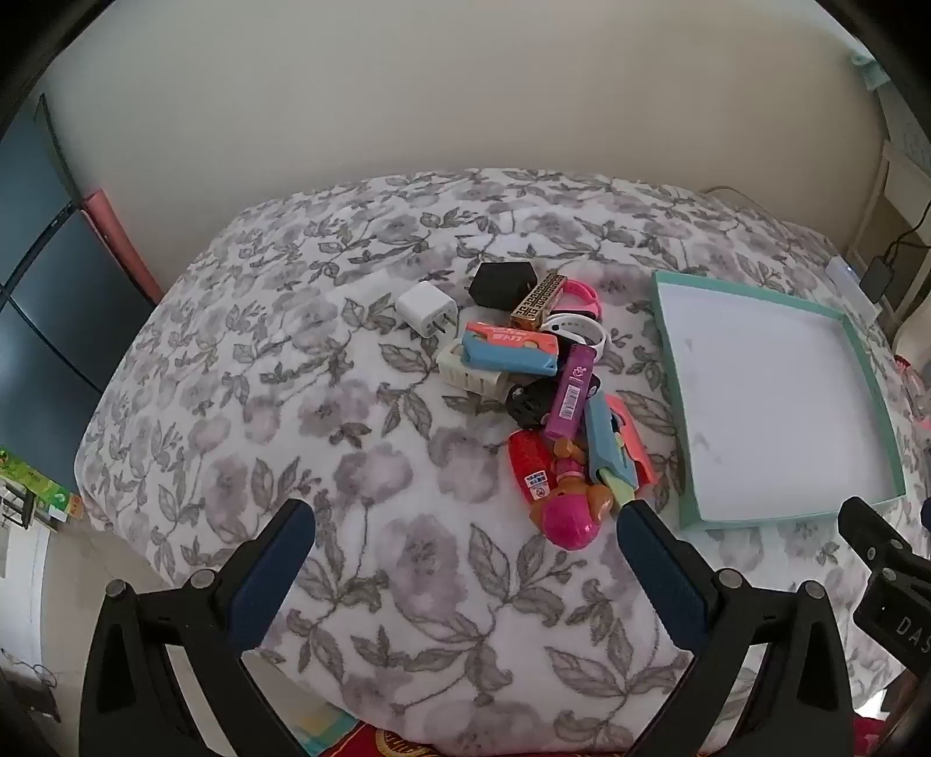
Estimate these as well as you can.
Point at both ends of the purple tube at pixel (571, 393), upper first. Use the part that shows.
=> (585, 345) and (557, 441)
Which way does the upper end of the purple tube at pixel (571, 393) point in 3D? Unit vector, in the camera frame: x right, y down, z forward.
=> x=0.39, y=-0.76, z=0.52
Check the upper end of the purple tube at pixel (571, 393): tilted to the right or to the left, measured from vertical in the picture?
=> to the right
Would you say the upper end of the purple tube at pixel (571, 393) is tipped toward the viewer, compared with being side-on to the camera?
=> no
